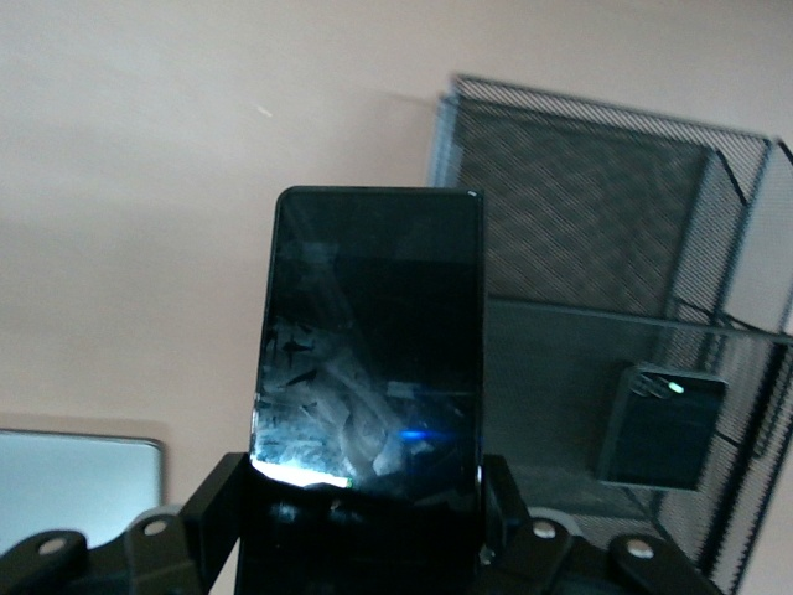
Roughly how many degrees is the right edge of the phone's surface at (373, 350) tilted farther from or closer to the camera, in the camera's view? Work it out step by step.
Normal (right, down, forward): x=-0.08, y=-0.17, z=-0.98
Result: 8 deg closer to the camera.
